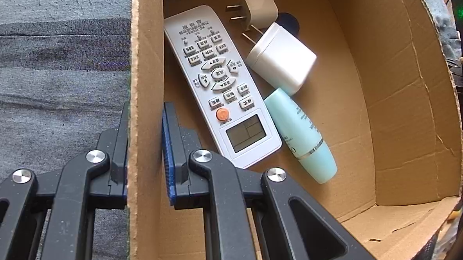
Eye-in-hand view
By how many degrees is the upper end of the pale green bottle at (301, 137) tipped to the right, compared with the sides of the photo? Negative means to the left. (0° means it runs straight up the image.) -34
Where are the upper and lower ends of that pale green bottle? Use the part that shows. (270, 93) and (328, 181)
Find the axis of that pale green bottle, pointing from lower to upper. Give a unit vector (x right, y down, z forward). x=-0.57, y=-0.82, z=0.01
